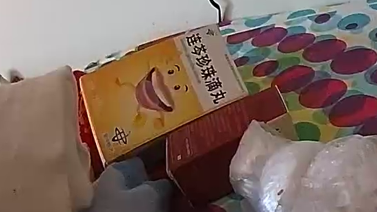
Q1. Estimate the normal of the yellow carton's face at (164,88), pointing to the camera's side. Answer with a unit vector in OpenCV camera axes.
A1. (-0.06, -0.45, -0.89)

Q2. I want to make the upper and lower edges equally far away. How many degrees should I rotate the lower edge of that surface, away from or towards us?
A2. Turn it 30° away from us

